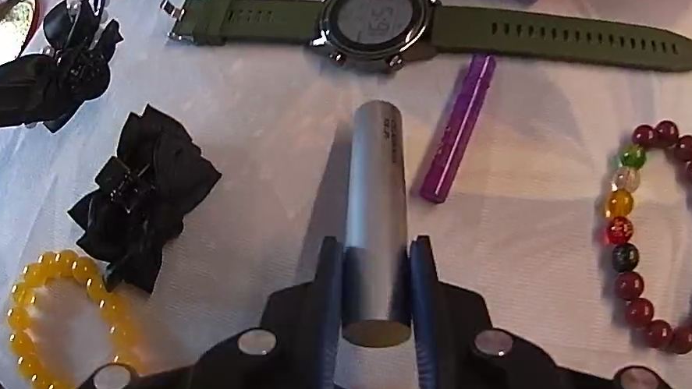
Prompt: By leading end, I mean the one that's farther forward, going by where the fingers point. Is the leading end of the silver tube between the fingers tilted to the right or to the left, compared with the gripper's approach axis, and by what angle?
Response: Right by 1°.

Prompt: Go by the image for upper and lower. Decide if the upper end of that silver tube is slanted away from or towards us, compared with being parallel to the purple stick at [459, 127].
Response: Away.

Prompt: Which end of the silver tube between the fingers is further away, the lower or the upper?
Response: Upper.

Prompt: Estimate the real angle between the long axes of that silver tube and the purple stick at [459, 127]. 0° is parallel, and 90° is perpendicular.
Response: 33°.

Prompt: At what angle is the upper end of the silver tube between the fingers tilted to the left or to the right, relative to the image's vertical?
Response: Right by 2°.

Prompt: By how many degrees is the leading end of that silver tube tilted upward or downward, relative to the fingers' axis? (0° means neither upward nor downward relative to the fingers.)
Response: Up by 27°.

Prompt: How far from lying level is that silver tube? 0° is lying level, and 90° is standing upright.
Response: 22°.

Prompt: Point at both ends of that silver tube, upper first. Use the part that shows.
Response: [380, 100] and [372, 347]

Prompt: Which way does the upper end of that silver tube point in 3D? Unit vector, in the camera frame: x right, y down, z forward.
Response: (0.07, -0.76, 0.65)

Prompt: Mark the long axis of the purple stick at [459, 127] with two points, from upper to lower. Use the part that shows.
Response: [486, 53] and [430, 202]

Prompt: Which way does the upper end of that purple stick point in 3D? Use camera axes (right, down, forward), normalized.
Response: (0.41, -0.89, 0.21)

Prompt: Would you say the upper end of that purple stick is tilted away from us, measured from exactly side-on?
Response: Yes.

